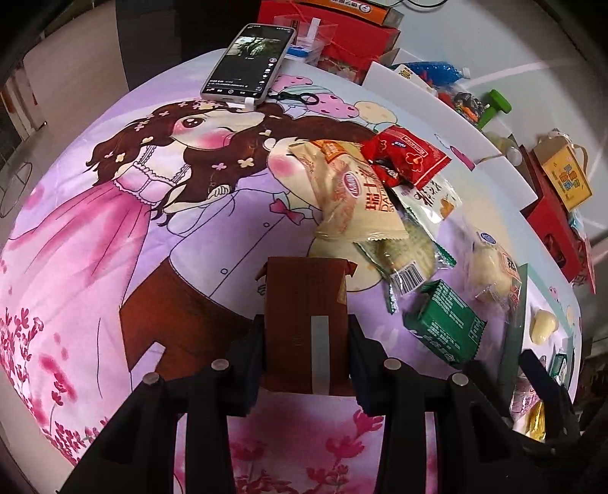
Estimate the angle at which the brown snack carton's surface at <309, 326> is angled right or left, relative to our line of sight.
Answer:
1 degree right
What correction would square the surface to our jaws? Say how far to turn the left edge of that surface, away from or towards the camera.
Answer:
turn it 1 degree towards the camera
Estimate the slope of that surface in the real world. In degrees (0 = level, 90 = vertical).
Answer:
12 degrees
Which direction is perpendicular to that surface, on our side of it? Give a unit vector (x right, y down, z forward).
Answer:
[0.00, -0.44, -0.90]
